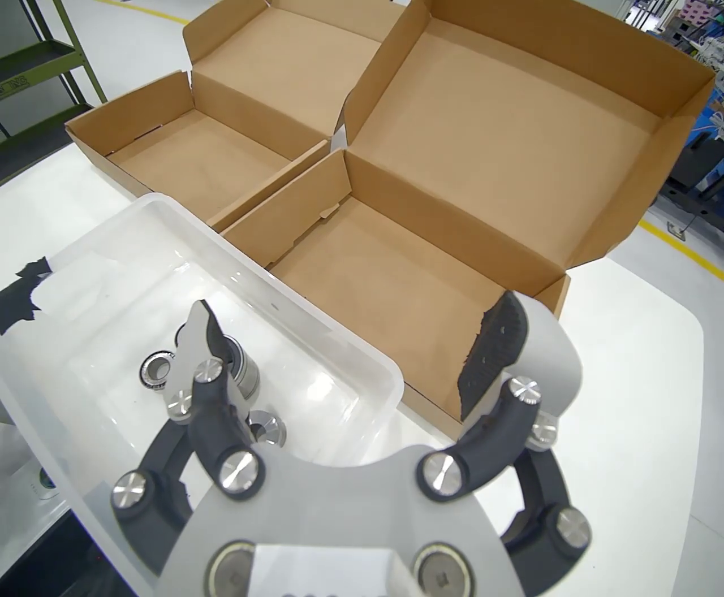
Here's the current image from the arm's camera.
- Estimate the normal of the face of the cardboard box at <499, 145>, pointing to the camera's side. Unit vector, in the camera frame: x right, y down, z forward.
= x=-0.27, y=0.05, z=-0.96
